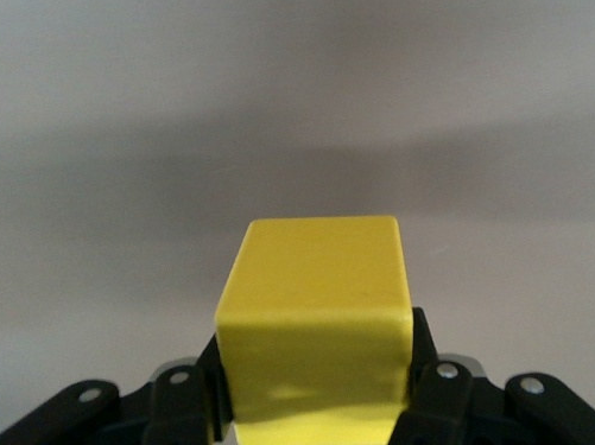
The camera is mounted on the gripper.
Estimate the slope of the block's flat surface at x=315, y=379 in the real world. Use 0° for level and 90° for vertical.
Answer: 15 degrees
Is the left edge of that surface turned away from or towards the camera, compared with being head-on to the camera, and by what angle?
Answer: away from the camera by 7 degrees
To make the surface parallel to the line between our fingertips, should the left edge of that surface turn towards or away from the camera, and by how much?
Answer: turn it towards the camera by 2 degrees
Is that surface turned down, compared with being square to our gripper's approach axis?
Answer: yes
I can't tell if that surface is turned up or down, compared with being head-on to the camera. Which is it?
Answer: down
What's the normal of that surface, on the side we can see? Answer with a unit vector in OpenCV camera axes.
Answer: (-0.13, 0.44, -0.89)
